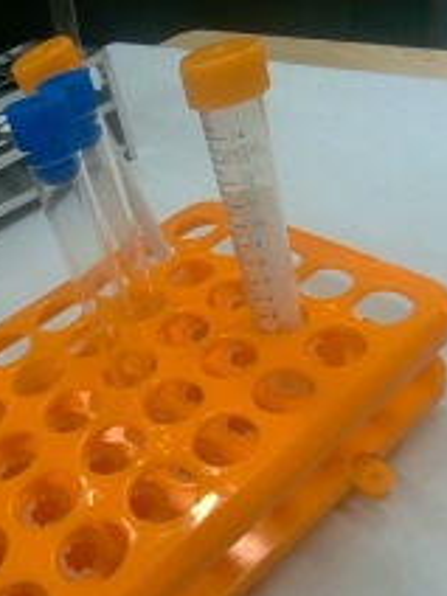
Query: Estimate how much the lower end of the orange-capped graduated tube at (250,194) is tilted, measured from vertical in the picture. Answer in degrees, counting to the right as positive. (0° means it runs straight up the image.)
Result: 13
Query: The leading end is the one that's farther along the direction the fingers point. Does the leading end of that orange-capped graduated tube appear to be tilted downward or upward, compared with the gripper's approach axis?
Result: Down.
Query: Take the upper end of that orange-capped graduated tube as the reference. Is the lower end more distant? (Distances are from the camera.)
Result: Yep.
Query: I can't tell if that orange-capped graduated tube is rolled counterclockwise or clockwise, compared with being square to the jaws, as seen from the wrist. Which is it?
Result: CCW.
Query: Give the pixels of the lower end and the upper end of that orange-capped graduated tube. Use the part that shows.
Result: (282,332) and (215,44)
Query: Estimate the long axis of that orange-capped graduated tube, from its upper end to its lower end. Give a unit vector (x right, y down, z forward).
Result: x=0.23, y=0.78, z=0.57
